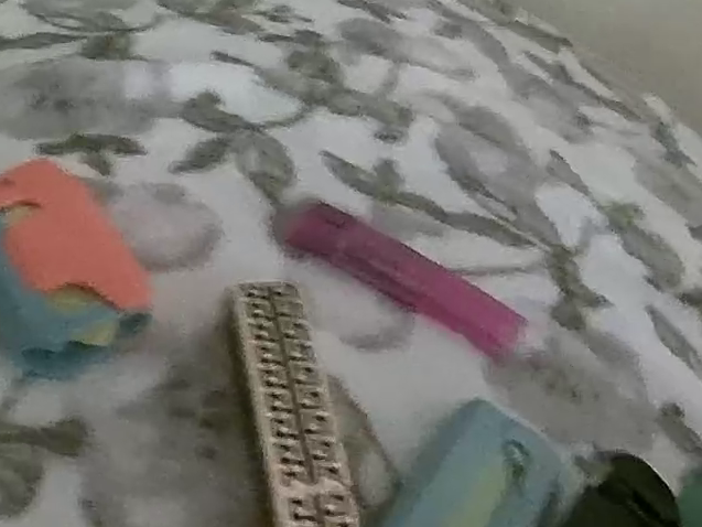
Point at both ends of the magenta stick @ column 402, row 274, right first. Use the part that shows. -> column 517, row 345 and column 283, row 212
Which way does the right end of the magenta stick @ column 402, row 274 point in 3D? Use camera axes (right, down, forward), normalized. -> [0.87, 0.50, -0.02]
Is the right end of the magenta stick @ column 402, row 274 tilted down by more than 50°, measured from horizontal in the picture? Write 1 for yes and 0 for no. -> 0
